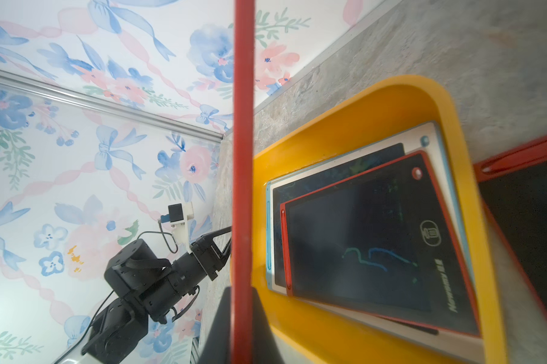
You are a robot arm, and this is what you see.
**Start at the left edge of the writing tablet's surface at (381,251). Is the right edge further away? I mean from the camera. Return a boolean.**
false

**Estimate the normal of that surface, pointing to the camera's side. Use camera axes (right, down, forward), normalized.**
[-0.81, -0.14, -0.57]

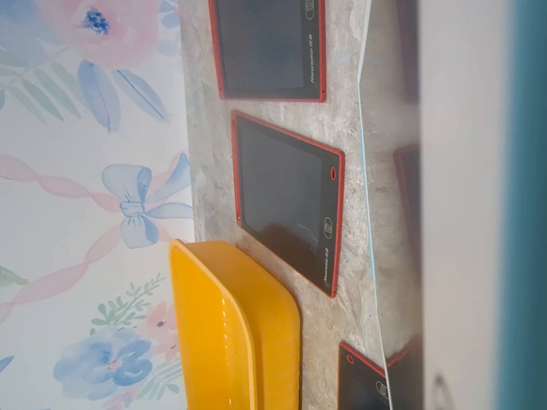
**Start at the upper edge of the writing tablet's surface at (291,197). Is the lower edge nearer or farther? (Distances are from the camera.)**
farther

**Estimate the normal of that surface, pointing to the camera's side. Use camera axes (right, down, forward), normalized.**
[-0.89, 0.14, -0.44]

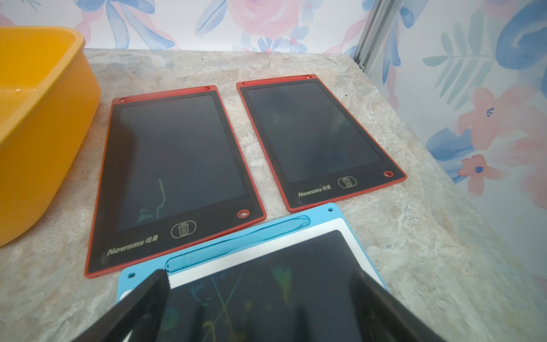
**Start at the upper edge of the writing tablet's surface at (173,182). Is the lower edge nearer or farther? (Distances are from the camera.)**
nearer

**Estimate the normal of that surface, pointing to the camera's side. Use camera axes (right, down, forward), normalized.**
[0.10, -0.62, -0.77]

